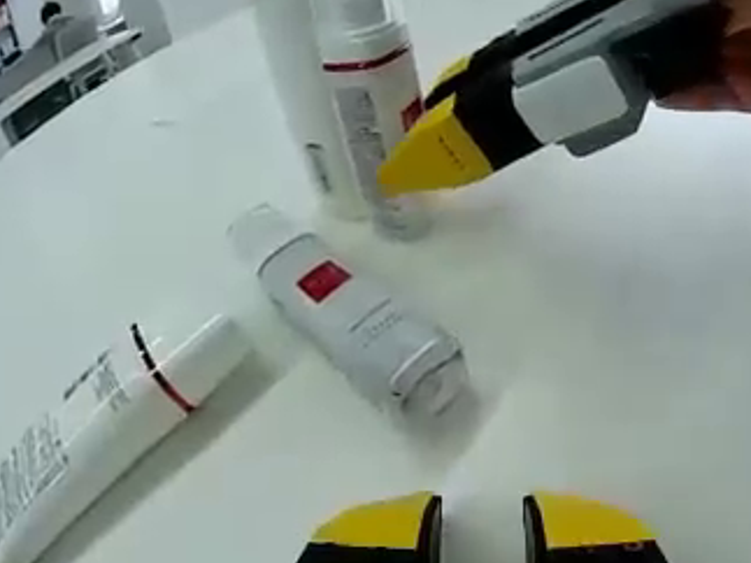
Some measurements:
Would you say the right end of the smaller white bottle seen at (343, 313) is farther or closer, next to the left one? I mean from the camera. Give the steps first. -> Ends: right (449, 407); left (243, 213)
Axis, left to right (right, down, forward): x=0.58, y=0.46, z=-0.67
Result: Closer
